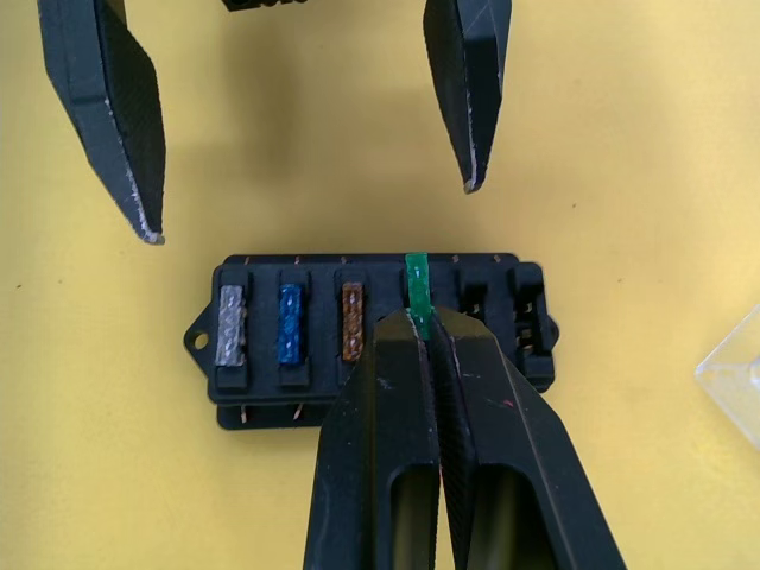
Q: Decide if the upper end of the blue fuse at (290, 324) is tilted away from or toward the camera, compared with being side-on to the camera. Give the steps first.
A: Ends: upper (291, 284); lower (289, 365)
Axis, lower to upper (right, down, forward): (-0.03, -0.95, 0.30)
Result: Away.
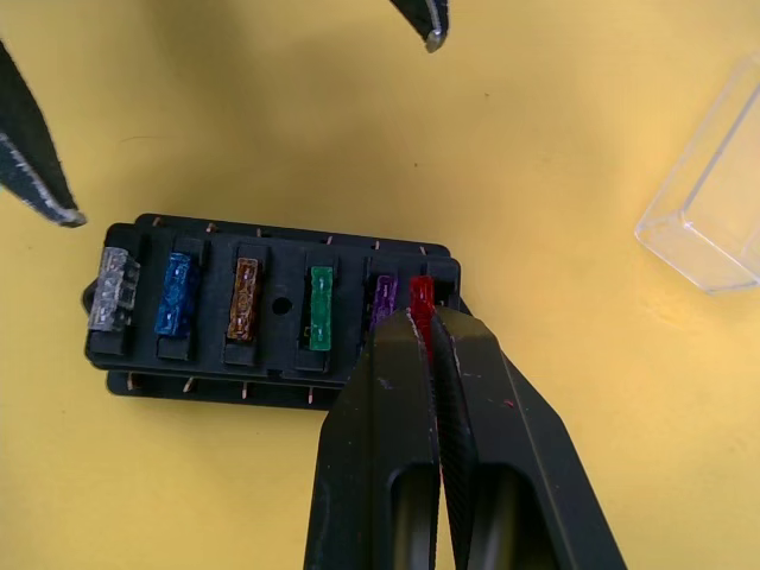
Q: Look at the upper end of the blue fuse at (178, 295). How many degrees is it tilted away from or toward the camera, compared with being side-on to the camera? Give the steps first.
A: Ends: upper (185, 253); lower (171, 336)
Axis, lower to upper (right, down, forward): (0.07, -0.97, 0.22)
Result: 9° away.
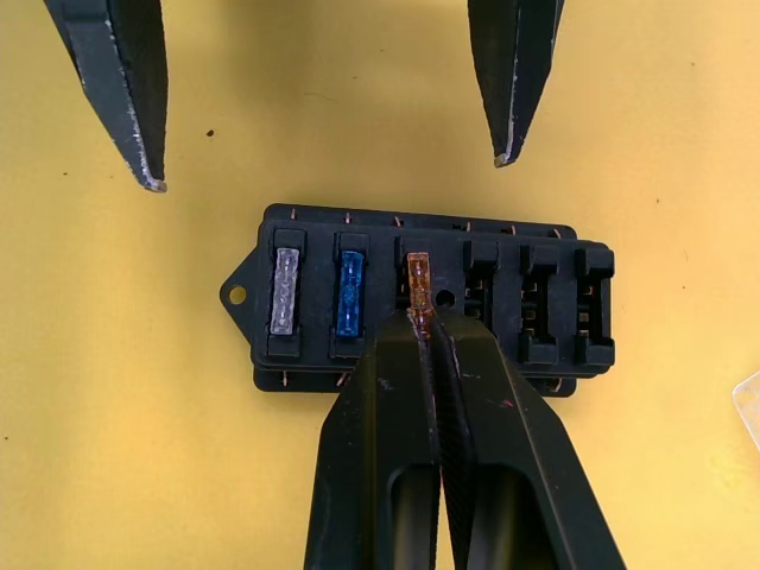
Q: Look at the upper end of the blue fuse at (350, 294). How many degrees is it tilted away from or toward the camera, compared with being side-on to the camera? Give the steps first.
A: Ends: upper (353, 250); lower (347, 338)
Axis, lower to upper (right, down, forward): (0.05, -0.99, 0.12)
Result: 6° away.
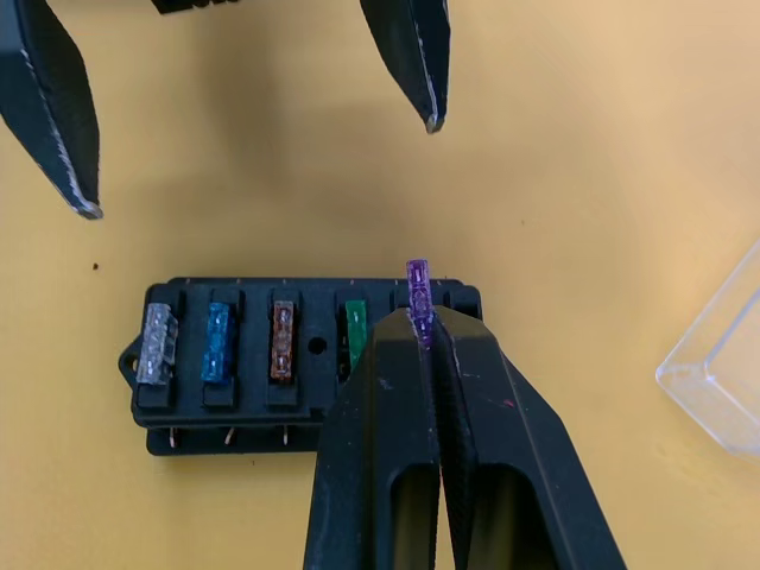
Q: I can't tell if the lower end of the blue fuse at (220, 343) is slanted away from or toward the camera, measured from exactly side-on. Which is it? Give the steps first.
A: Ends: lower (216, 384); upper (224, 303)
Axis, upper to lower (right, down, forward): (0.04, 0.92, -0.39)
Result: Toward.
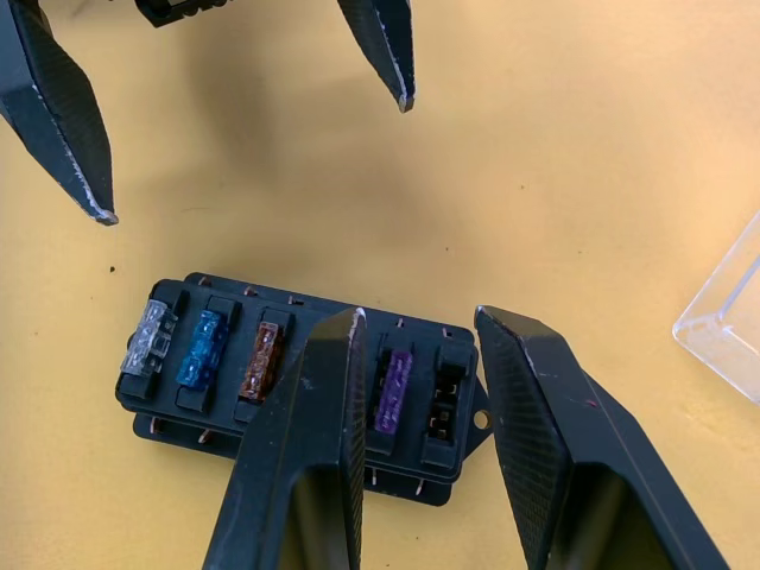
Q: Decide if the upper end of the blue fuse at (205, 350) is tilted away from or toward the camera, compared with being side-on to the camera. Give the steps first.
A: Ends: upper (218, 313); lower (191, 388)
Axis, lower to upper (right, down, forward): (0.21, -0.91, 0.37)
Result: Away.
